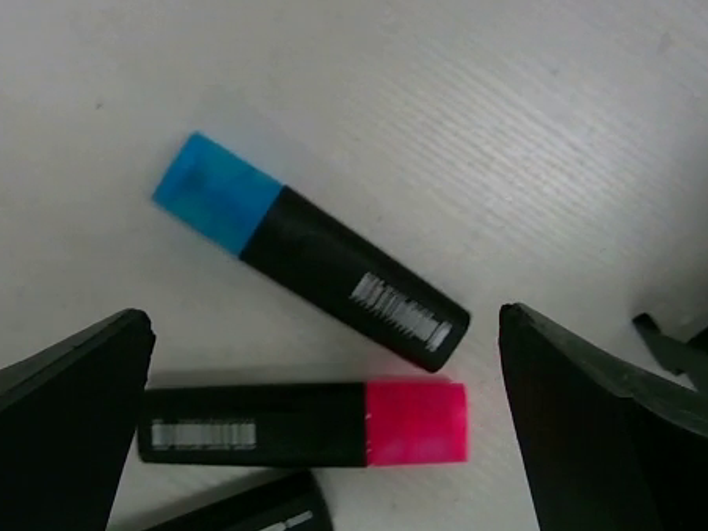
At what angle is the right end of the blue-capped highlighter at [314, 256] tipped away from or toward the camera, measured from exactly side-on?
1 degree away
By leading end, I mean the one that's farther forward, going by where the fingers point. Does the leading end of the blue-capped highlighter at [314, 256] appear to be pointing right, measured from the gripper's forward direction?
No
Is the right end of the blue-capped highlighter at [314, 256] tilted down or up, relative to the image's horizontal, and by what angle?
33 degrees down
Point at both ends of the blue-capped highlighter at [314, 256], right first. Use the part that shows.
[456, 347] and [170, 163]
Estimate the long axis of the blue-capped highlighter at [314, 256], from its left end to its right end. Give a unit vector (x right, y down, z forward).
x=0.84, y=0.54, z=0.08
